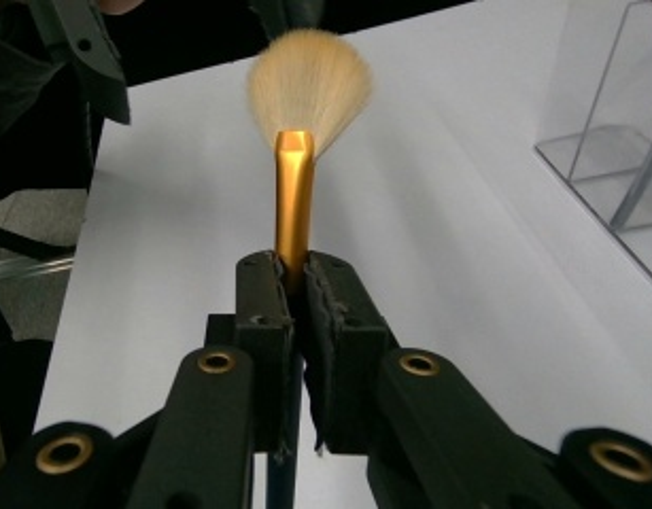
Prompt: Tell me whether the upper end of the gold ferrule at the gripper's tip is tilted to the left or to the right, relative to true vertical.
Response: Right.

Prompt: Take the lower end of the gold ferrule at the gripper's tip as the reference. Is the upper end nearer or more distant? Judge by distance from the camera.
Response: Nearer.

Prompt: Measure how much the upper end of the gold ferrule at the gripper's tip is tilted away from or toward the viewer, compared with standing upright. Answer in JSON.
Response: {"direction": "away", "degrees": 22}

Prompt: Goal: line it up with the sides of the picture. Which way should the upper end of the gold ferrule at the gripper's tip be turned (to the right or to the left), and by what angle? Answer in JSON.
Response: {"turn": "left", "degrees": 2}

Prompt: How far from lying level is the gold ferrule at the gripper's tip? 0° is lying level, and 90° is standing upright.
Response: 65°.

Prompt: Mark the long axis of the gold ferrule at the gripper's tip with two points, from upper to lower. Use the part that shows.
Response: x=295, y=132 and x=291, y=293

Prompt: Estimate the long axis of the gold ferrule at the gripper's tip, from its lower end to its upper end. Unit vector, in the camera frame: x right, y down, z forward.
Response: [0.06, -0.91, -0.40]

